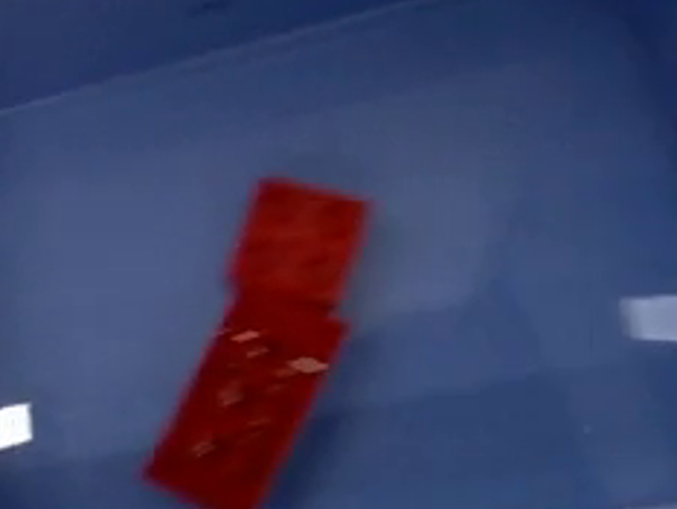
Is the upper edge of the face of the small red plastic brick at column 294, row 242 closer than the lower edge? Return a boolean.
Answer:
false
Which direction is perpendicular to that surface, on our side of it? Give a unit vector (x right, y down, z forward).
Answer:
x=-0.04, y=-0.27, z=-0.96
